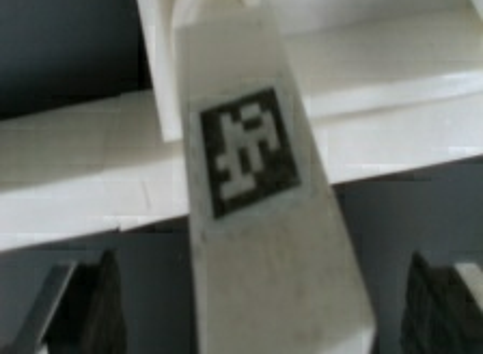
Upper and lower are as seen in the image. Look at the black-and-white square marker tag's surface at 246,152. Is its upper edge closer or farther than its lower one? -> farther
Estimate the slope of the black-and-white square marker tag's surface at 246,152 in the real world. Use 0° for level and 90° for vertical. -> 89 degrees
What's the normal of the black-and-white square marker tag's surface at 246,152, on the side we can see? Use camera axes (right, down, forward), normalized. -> [-0.07, -0.67, -0.74]
